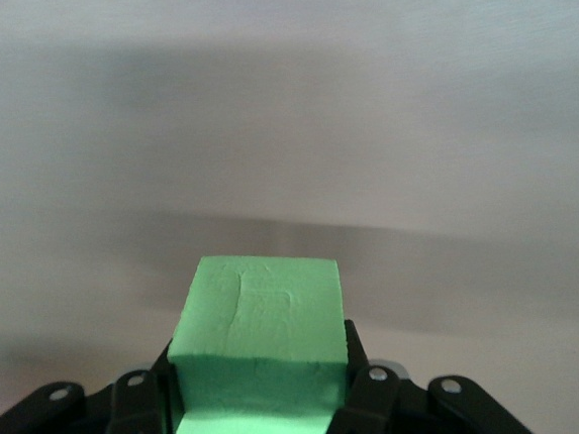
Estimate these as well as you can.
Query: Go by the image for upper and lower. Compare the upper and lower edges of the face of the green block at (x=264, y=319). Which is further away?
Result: Upper
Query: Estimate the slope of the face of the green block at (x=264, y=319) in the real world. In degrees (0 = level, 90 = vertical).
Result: 84 degrees
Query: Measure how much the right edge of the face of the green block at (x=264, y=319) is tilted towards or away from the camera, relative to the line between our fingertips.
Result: Away by 3 degrees
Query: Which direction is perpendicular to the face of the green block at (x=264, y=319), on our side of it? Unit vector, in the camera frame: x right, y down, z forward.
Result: [0.04, -0.85, -0.52]
